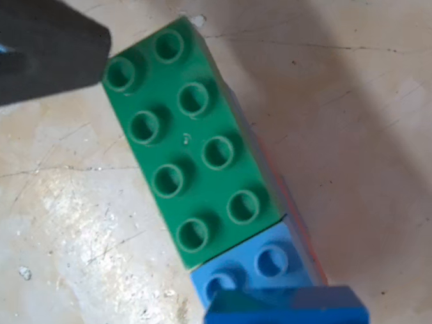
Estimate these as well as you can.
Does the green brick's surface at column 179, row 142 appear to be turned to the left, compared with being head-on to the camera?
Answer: Yes.
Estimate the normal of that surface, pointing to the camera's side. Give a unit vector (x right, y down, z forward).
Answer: (-0.21, -0.04, -0.98)
